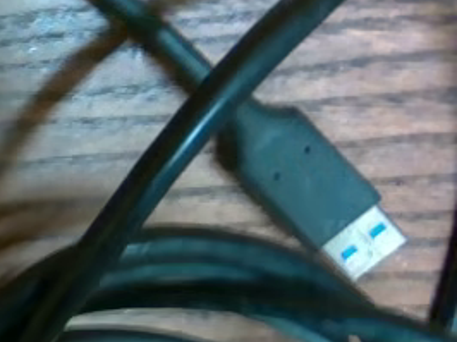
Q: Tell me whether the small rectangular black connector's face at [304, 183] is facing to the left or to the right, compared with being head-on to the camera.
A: to the right
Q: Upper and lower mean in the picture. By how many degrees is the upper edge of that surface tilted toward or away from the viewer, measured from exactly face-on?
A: 13° toward the viewer
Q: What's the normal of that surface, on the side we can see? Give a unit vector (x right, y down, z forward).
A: x=0.45, y=0.17, z=-0.88
